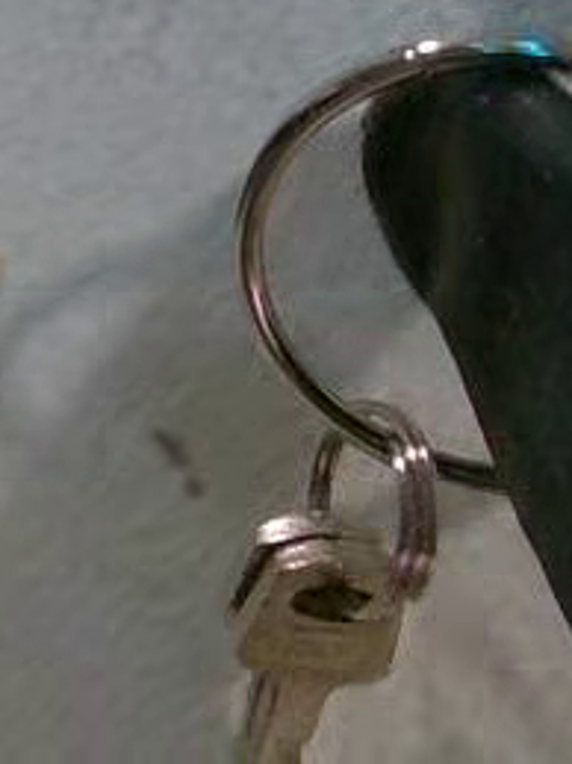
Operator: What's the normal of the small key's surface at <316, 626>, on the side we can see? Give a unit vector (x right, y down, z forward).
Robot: (0.02, 0.67, -0.74)
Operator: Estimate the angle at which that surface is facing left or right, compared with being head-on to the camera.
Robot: right by 1°
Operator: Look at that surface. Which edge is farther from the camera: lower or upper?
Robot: the lower edge
